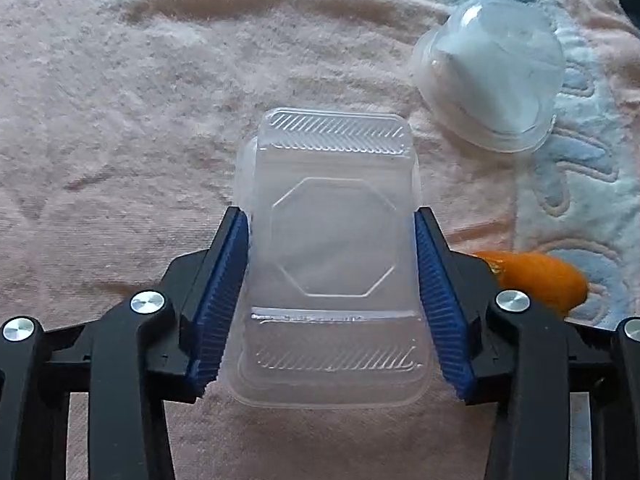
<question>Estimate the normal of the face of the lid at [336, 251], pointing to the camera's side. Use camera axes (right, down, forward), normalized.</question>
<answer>(0.13, -0.28, -0.95)</answer>
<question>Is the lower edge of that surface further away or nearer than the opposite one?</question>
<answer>Nearer</answer>
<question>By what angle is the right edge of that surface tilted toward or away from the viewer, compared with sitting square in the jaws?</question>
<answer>Away by 7°</answer>
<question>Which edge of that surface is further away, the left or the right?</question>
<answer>Right</answer>
